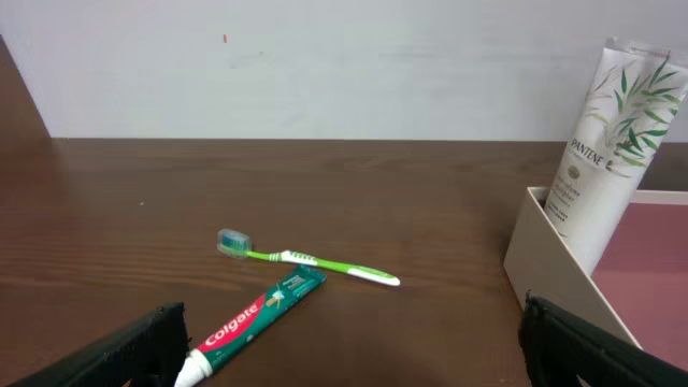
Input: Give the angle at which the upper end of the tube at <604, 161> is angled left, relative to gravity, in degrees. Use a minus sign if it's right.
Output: 0
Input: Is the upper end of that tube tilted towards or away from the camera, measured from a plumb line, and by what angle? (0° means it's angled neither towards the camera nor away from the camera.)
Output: away by 7 degrees
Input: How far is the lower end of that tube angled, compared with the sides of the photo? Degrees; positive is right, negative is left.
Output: -23
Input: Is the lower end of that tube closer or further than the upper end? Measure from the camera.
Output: further
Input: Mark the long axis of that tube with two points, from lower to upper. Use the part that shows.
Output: <560, 264> and <657, 39>
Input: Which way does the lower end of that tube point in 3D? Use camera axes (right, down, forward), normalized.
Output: x=-0.07, y=0.89, z=0.45
